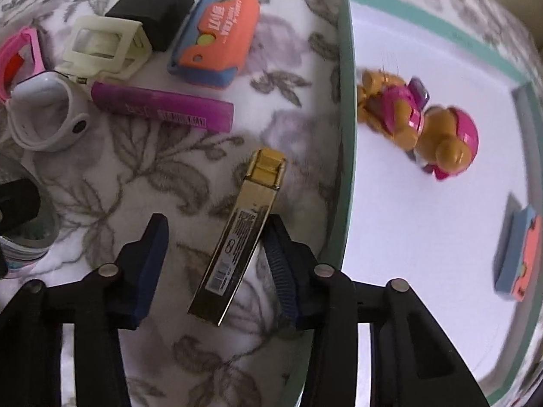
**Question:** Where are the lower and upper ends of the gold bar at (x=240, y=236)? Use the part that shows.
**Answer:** (x=202, y=320) and (x=273, y=149)

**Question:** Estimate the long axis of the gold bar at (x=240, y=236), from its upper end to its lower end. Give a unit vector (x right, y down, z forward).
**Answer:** (-0.35, 0.93, -0.11)

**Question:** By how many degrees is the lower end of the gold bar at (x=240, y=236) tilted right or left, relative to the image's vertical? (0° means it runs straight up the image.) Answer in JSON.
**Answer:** {"direction": "left", "degrees": 23}

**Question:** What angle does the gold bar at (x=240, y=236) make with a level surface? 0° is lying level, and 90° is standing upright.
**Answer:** 3 degrees

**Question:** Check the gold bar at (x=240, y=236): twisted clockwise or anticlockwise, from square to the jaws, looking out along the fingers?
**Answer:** Clockwise

